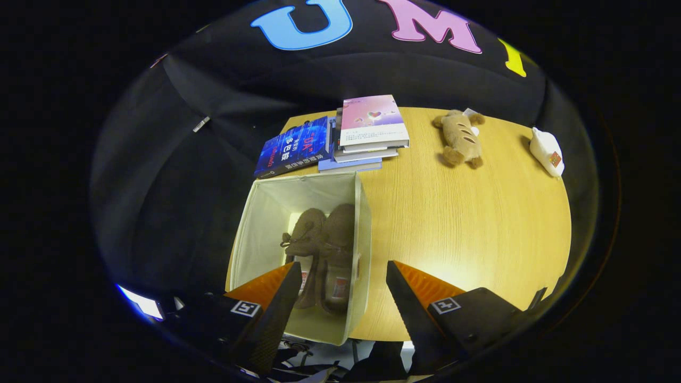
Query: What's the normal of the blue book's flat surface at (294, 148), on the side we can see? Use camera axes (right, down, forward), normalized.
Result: x=-0.40, y=-0.41, z=-0.82
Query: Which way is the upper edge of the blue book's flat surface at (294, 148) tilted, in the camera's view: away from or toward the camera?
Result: away
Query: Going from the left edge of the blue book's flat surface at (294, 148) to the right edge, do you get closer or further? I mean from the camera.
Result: closer
